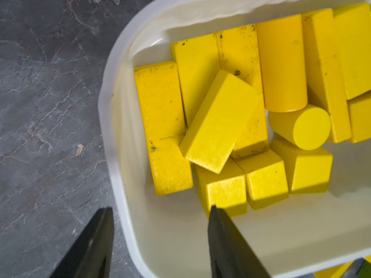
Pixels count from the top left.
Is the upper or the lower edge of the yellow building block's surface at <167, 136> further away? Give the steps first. Normal (right, down, forward): [0.25, 0.36, -0.90]
Result: lower
